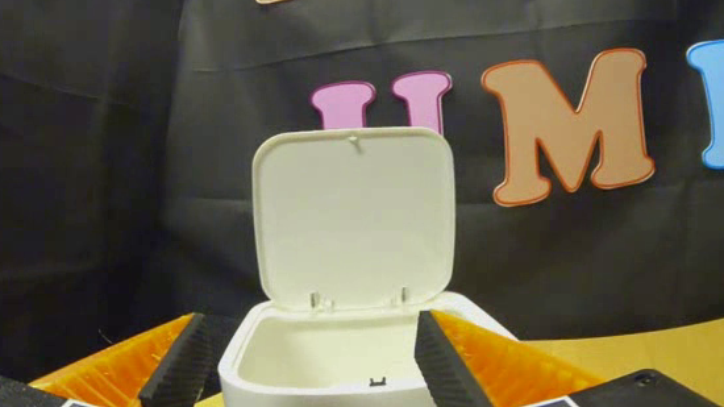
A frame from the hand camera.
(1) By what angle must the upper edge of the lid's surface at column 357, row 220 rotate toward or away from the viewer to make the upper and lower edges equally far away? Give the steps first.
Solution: Normal (right, down, forward): (0.03, 0.23, -0.97)
Result: Turn it away from the viewer by 16°.
